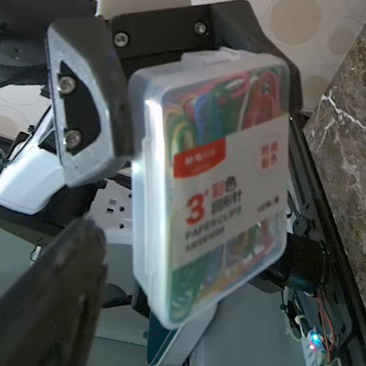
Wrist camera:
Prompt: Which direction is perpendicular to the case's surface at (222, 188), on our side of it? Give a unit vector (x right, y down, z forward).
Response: (0.48, 0.37, -0.80)

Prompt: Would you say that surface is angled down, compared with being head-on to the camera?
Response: yes

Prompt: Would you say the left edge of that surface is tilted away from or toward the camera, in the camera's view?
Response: toward the camera

